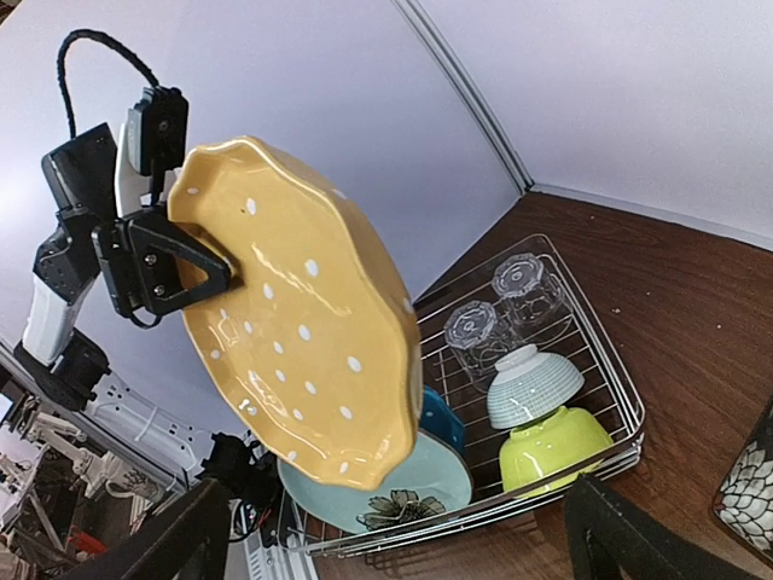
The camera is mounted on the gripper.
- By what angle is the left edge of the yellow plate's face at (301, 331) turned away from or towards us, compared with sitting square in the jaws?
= Away by 37°.
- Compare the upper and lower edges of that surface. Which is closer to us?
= Upper.
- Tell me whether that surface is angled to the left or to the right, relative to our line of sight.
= Left.
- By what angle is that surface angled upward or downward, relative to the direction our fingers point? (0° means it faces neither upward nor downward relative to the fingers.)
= Down by 1°.
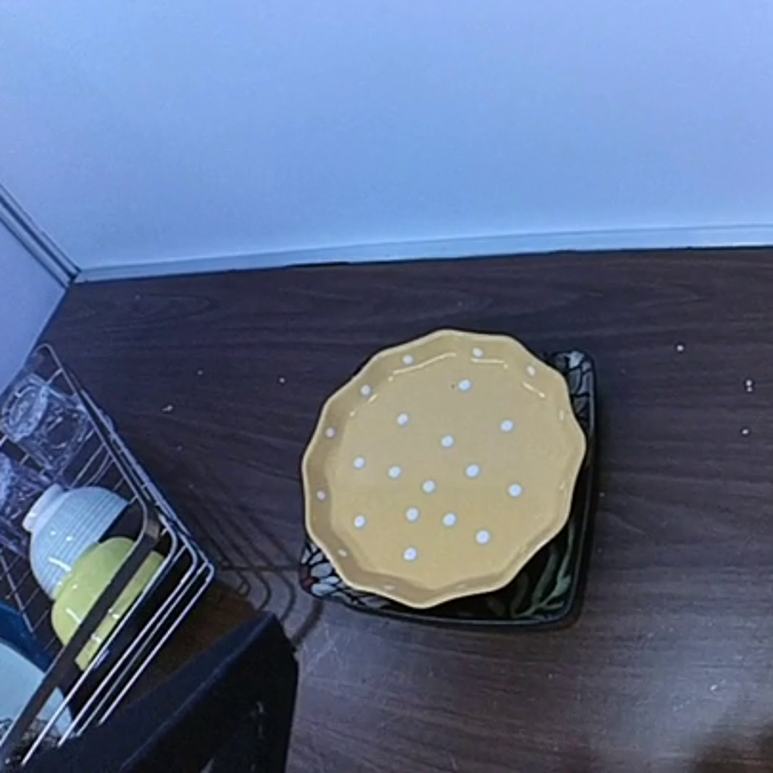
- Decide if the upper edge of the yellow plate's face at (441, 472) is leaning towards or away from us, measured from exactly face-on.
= Away.
